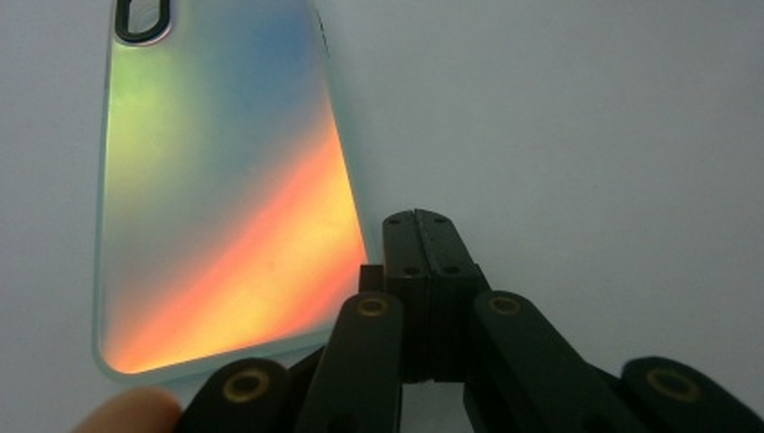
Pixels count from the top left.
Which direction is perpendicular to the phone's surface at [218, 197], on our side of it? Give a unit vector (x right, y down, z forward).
x=-0.02, y=-0.37, z=-0.93
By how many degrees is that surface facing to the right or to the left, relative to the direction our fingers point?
2 deg left
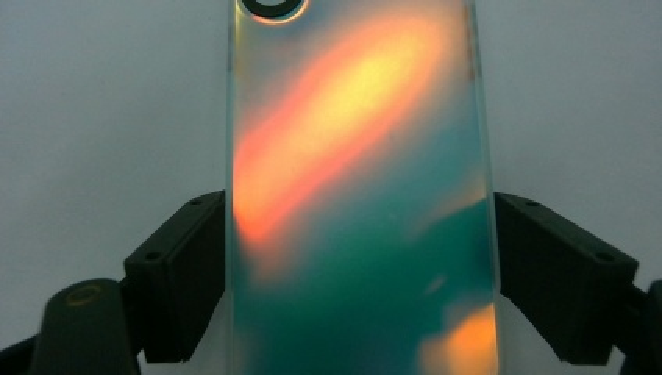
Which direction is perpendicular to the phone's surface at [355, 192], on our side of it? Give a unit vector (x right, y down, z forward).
x=0.03, y=-0.14, z=-0.99
